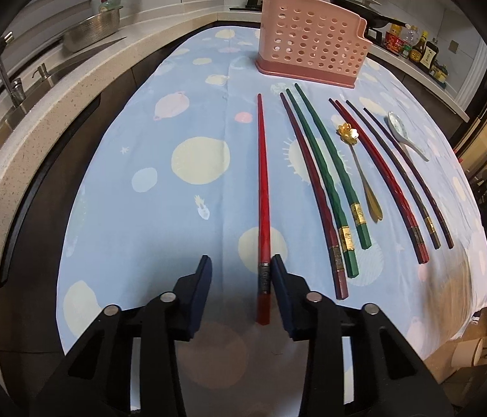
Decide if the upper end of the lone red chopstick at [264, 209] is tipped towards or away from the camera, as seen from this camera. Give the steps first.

Ends: upper [259, 94]; lower [263, 325]
Axis, lower to upper (right, down, forward): (0.03, -0.89, 0.46)
Result: away

